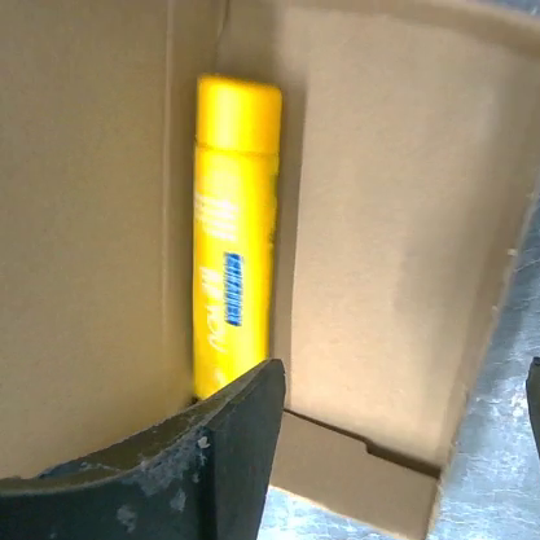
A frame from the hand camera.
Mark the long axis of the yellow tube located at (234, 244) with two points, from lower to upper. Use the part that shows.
(230, 398) and (241, 80)

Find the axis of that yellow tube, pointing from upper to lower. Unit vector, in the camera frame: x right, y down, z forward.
x=-0.07, y=0.90, z=0.43

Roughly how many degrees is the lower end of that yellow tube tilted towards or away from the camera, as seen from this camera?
25° away.

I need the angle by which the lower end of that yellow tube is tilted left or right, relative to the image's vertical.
2° left.

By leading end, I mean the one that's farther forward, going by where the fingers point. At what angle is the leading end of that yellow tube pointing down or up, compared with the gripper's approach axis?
68° up.

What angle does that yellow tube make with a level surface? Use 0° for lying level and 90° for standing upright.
9°.

